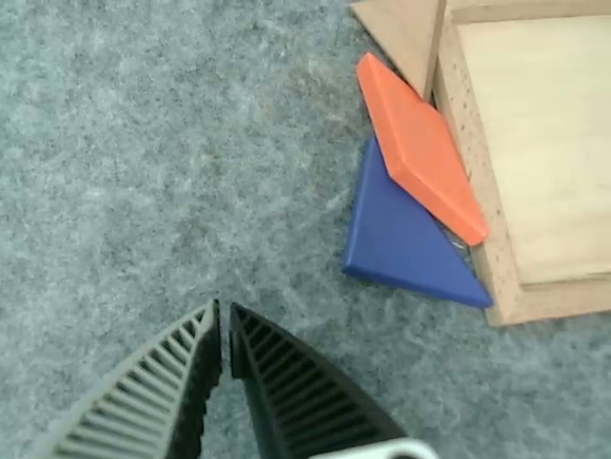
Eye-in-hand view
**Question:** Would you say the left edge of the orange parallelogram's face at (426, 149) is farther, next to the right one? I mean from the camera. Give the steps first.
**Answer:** Normal (right, down, forward): x=0.52, y=-0.43, z=-0.74
Result: no

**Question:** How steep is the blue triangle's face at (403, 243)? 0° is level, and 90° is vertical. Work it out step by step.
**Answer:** Normal (right, down, forward): x=0.27, y=-0.26, z=-0.93
Up: x=0.15, y=-0.24, z=-0.96
Result: 7°

